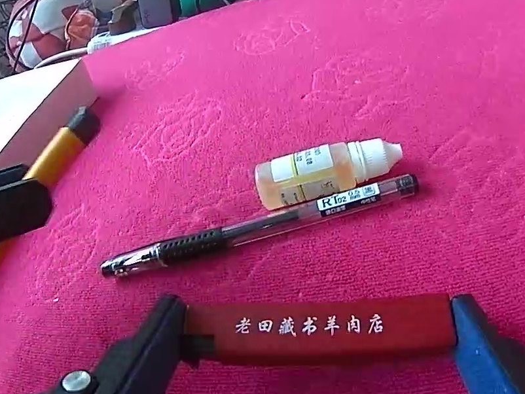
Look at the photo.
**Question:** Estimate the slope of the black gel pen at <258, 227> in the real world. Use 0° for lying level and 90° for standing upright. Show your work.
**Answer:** Ends: right <417, 180>; left <100, 272>
Axis, left to right (right, down, forward): [0.94, -0.28, -0.19]
Up: [-0.33, -0.64, -0.70]
Result: 0°

